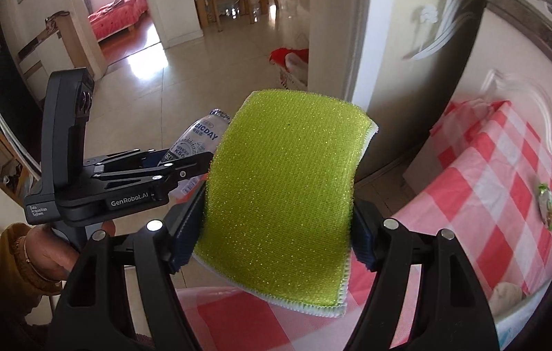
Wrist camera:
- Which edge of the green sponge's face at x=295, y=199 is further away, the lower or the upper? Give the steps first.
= Normal (right, down, forward): (-0.08, -0.38, -0.92)
Result: upper
